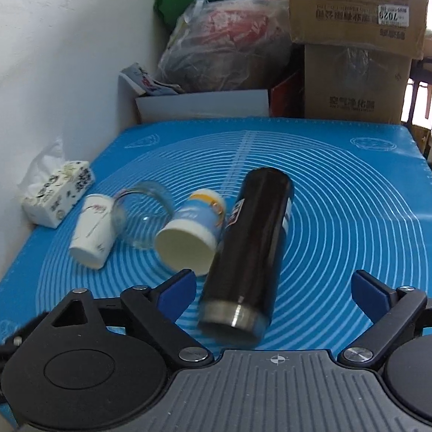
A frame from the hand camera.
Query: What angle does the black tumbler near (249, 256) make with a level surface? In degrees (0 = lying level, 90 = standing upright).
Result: 2 degrees
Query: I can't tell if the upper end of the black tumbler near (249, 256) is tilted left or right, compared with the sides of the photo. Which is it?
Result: right
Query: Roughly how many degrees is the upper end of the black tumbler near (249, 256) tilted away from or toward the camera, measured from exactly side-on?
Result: 39 degrees away from the camera
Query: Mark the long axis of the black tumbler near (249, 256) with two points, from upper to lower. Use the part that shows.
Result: (272, 168) and (227, 343)
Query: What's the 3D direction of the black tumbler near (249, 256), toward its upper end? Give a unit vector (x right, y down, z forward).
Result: (0.29, -0.71, 0.64)
